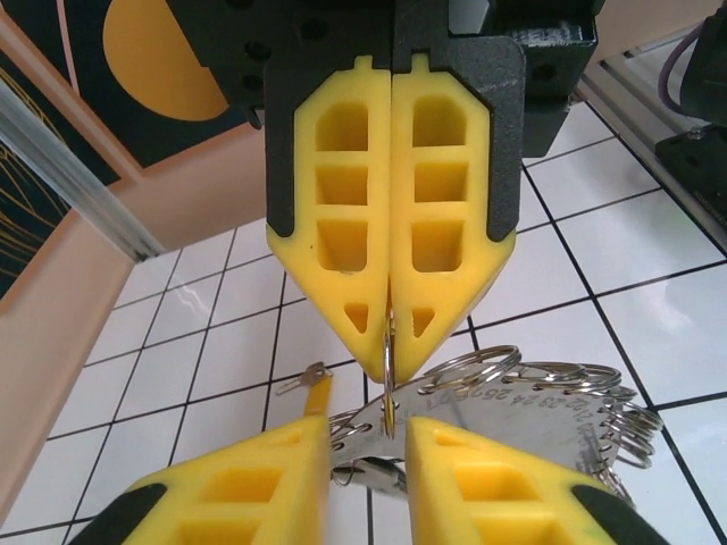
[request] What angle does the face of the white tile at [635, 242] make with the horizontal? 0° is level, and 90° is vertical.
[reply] 0 deg
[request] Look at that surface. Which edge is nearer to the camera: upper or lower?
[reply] lower
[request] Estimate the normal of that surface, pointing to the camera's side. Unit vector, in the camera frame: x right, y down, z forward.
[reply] [-0.38, -0.66, -0.65]
